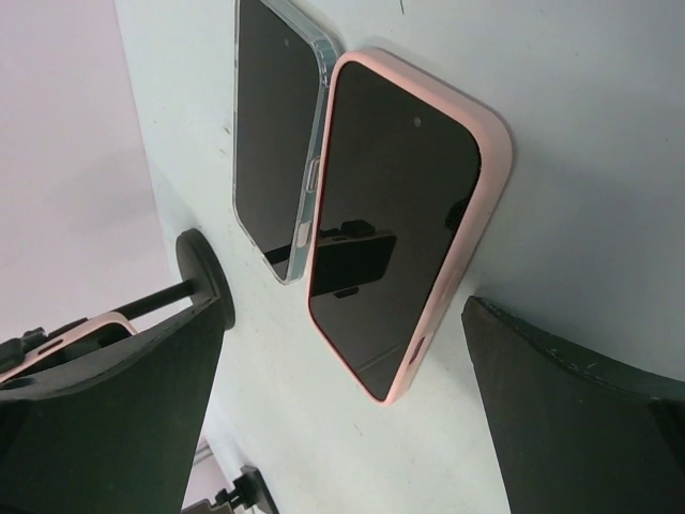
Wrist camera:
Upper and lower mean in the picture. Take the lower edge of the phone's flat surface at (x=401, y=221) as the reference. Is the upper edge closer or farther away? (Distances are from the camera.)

closer

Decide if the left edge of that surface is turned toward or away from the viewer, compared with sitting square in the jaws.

away from the viewer

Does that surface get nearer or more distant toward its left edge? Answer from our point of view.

more distant

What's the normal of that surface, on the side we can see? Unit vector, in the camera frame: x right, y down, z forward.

x=-0.80, y=0.31, z=-0.51

